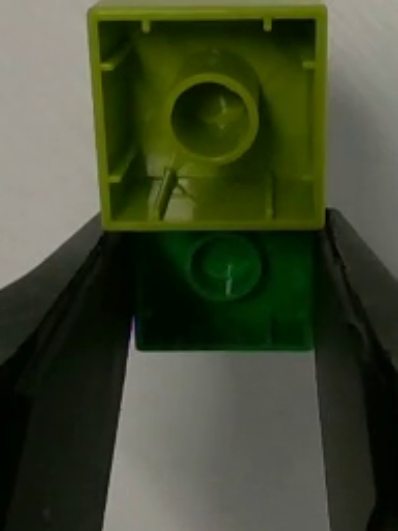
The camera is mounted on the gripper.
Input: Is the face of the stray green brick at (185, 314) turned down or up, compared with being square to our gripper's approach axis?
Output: Up.
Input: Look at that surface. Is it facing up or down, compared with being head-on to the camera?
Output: Down.
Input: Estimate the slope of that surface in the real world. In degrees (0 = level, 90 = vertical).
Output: 15°.
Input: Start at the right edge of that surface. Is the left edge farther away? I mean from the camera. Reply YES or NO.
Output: YES
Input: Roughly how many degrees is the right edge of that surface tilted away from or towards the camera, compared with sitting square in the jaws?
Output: Towards by 3°.
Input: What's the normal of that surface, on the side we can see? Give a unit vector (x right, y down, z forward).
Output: x=-0.12, y=0.46, z=-0.88
